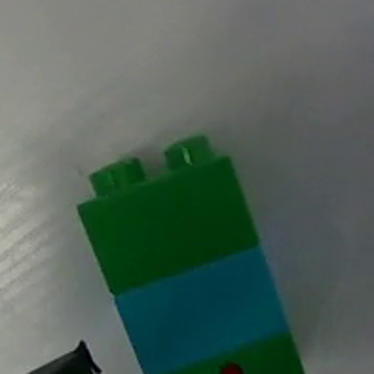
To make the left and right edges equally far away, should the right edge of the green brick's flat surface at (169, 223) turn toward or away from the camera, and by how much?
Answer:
Turn it away from the camera by 2 degrees.
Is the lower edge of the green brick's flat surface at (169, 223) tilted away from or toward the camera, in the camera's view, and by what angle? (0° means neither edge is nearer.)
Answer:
Away by 8 degrees.
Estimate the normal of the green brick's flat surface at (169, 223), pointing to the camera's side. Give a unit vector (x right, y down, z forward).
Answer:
[-0.01, 0.09, -1.00]
